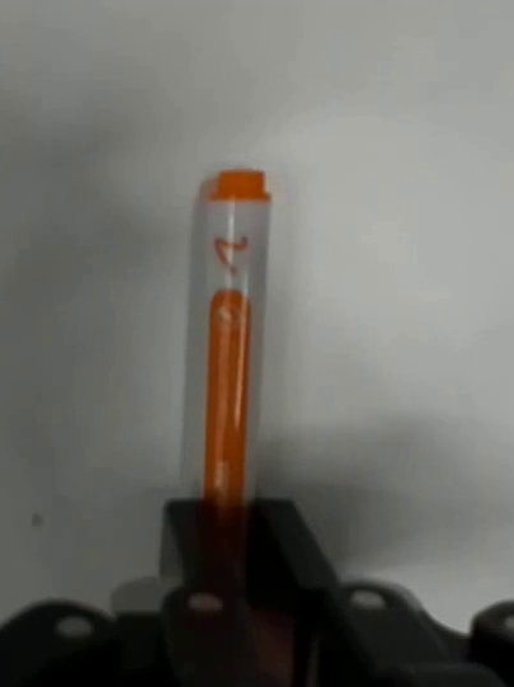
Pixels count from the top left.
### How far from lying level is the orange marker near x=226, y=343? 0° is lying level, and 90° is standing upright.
4 deg

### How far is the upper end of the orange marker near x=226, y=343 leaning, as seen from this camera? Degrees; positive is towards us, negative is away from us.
0

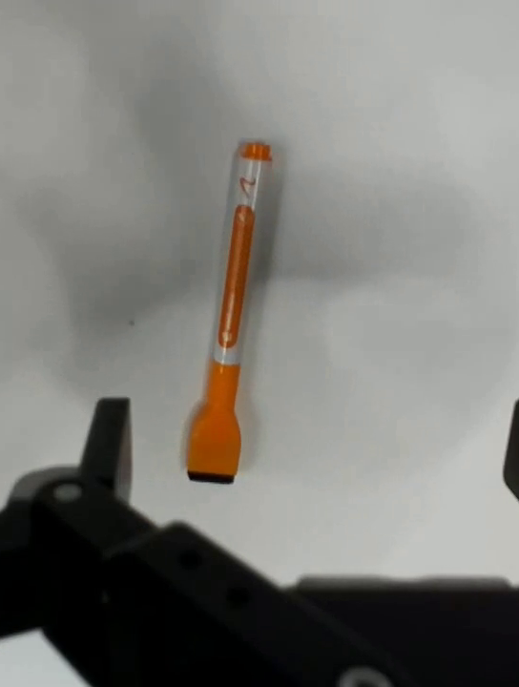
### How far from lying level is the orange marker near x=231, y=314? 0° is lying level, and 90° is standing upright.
2 deg

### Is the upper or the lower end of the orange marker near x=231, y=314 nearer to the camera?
upper

